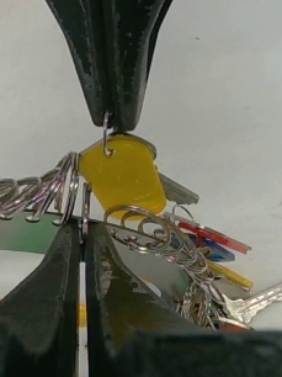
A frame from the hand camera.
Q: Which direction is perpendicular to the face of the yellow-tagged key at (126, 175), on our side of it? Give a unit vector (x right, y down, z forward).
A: x=0.11, y=0.73, z=-0.67
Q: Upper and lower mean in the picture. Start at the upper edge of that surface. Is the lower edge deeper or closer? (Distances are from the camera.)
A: deeper
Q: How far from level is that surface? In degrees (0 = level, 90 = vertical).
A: 76 degrees
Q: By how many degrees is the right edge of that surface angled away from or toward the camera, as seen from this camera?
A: away from the camera by 8 degrees
